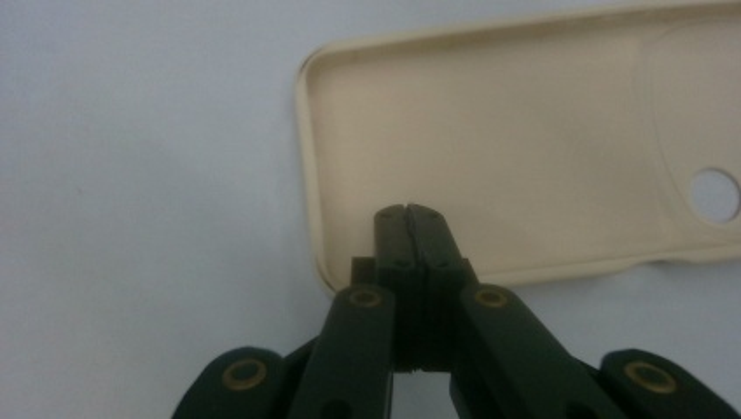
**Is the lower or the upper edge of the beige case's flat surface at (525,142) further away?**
the upper edge

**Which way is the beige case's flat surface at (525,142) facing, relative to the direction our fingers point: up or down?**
up

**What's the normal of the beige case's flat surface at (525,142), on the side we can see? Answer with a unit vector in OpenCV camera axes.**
x=-0.05, y=-0.11, z=-0.99

